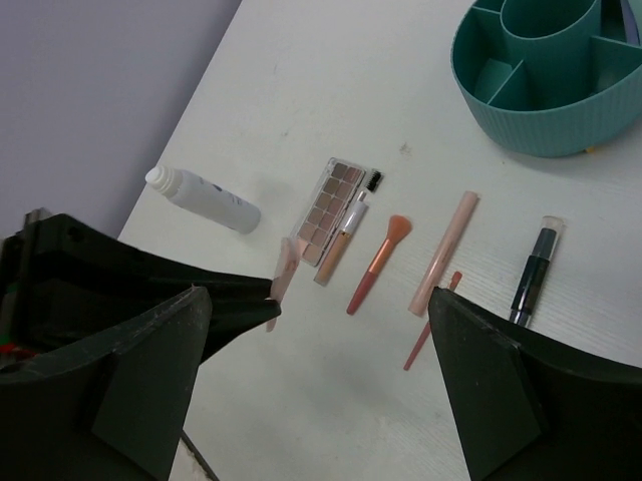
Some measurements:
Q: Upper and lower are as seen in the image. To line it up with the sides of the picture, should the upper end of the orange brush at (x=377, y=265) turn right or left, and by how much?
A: Turn it 30° left
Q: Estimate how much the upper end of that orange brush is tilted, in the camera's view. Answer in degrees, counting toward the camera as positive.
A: 3
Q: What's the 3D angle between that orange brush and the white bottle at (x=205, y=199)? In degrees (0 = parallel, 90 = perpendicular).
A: 88°
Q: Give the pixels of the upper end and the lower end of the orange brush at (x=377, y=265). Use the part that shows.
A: (x=405, y=217) and (x=348, y=314)
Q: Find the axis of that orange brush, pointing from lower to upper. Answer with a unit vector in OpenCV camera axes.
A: x=0.49, y=-0.87, z=-0.07
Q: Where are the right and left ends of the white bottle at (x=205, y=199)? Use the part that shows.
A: (x=258, y=224) and (x=147, y=172)
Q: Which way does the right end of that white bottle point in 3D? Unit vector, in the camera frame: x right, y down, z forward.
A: x=0.56, y=0.29, z=0.78
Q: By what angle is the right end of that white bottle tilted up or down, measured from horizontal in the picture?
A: 25° down
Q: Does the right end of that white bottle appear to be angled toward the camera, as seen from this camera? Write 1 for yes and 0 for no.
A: 0
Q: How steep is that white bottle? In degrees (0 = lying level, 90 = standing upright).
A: 89°
